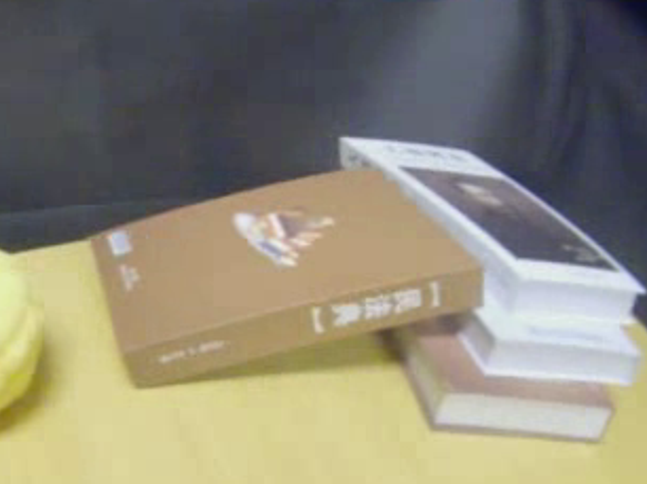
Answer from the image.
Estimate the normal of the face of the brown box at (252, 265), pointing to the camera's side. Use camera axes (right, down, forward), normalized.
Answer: (-0.12, -0.81, -0.57)
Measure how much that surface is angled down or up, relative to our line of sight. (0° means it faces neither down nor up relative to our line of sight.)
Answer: up by 53 degrees
